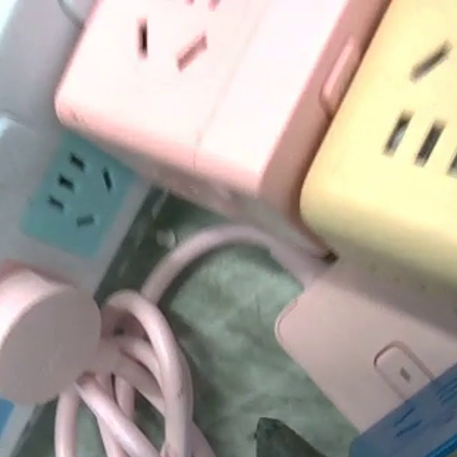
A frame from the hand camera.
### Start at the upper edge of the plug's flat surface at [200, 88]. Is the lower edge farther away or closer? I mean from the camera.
Closer

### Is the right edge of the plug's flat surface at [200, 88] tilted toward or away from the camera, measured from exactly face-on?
Toward the camera

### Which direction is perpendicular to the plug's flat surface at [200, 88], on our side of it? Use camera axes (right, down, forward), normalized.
(-0.20, -0.22, -0.95)

